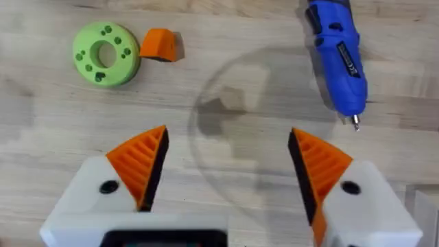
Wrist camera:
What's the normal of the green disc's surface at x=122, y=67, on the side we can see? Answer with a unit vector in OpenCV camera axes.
[-0.06, 0.19, -0.98]
